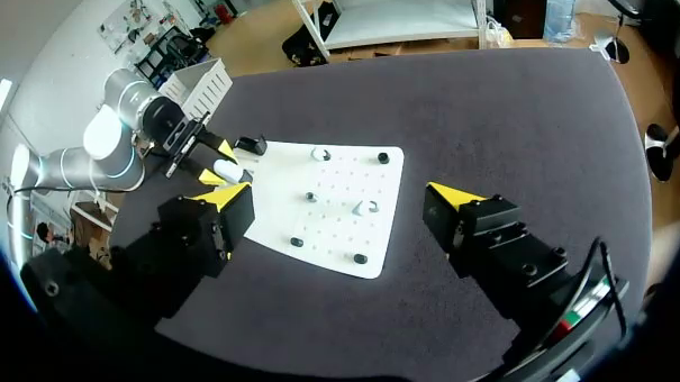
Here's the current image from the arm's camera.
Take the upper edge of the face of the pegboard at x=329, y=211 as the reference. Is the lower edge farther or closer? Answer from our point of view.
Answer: closer
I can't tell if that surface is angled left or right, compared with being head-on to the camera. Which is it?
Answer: left
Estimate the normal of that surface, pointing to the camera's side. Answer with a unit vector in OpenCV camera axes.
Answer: (-0.37, -0.34, -0.86)
